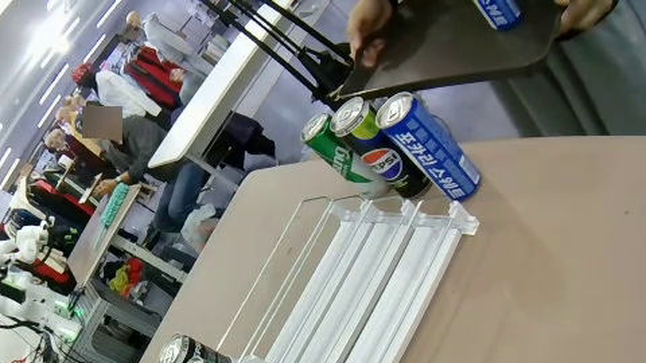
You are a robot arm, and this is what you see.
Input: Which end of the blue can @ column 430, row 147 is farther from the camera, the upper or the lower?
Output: Lower.
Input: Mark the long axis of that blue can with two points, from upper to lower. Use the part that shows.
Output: column 387, row 100 and column 471, row 196
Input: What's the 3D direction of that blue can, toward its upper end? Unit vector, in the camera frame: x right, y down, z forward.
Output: (-0.70, -0.62, -0.36)
